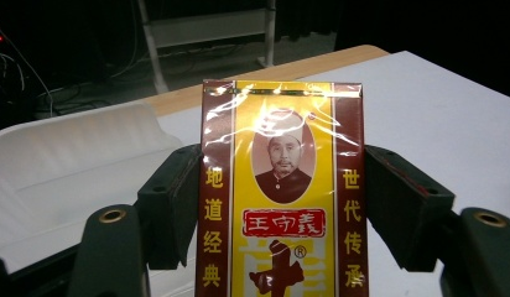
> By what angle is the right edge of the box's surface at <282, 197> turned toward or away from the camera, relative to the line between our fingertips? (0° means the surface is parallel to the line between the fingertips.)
0°
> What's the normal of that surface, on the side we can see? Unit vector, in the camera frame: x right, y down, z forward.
(0.01, -0.19, -0.98)
